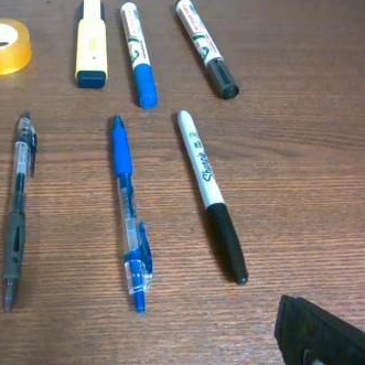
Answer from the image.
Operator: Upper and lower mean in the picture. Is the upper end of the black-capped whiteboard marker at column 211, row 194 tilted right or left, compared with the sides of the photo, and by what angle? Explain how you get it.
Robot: Ends: upper column 181, row 111; lower column 242, row 283
Result: 20° left.
